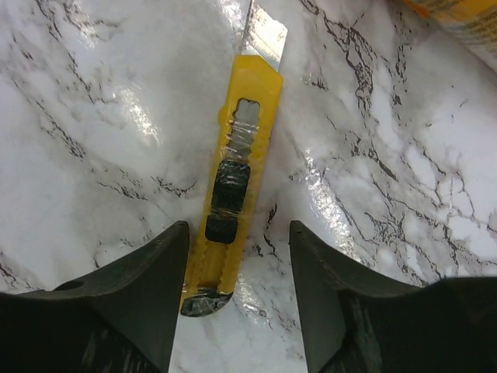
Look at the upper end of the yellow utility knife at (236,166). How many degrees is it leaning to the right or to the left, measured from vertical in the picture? right by 12 degrees
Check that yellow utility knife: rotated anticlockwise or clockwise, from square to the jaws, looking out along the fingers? clockwise
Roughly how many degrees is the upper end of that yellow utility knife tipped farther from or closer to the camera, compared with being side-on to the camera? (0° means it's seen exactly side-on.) closer by 10 degrees
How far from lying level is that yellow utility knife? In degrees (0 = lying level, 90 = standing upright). 3 degrees
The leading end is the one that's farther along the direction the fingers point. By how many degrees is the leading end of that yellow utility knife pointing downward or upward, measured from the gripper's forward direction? up by 52 degrees
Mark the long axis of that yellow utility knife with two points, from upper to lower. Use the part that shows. (271,5) and (203,318)
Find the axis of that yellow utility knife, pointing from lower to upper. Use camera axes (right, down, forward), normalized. x=0.22, y=-0.96, z=-0.19
